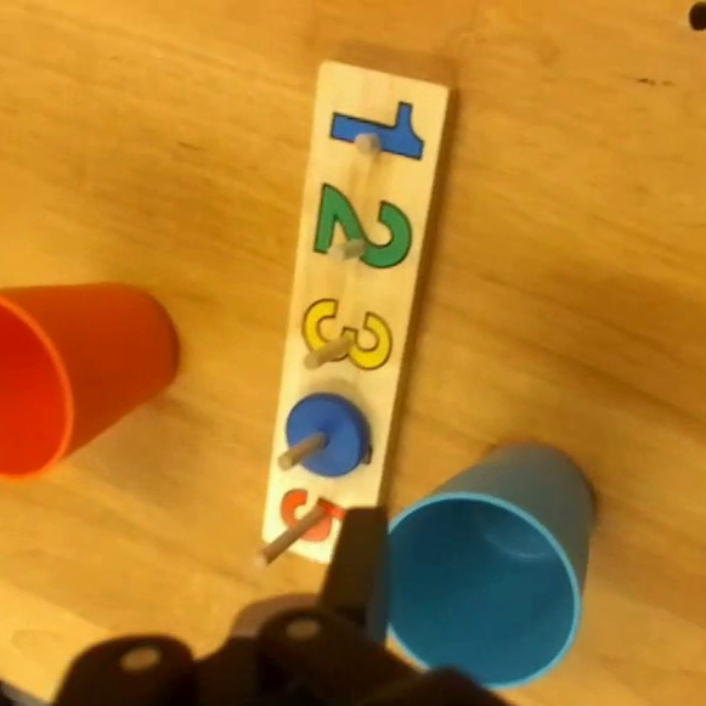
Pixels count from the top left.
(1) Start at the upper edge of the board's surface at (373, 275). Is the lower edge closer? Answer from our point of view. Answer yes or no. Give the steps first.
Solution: Normal (right, down, forward): x=-0.40, y=0.23, z=-0.89
Result: No.
